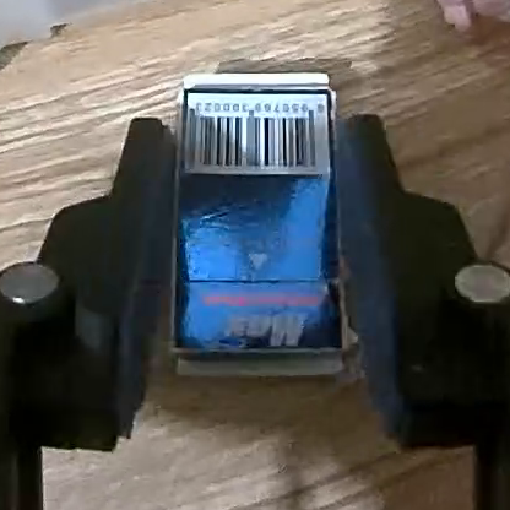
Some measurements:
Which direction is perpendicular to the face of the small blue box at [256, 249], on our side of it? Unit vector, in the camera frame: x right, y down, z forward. [-0.01, -0.14, -0.99]
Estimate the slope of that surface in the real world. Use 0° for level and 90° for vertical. 6°.
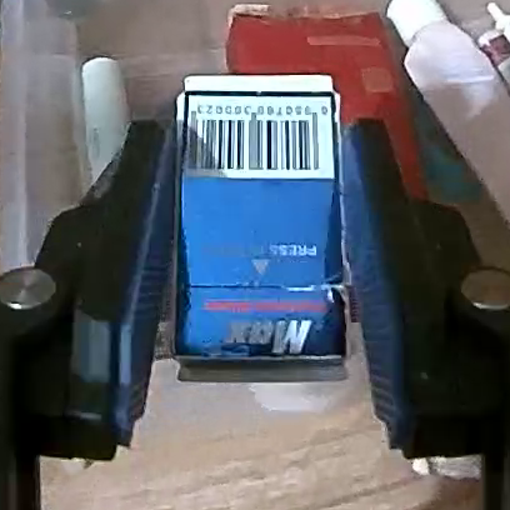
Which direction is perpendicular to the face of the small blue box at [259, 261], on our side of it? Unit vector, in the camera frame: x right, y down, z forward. [-0.01, 0.07, -1.00]
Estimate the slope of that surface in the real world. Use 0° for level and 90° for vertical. 32°.
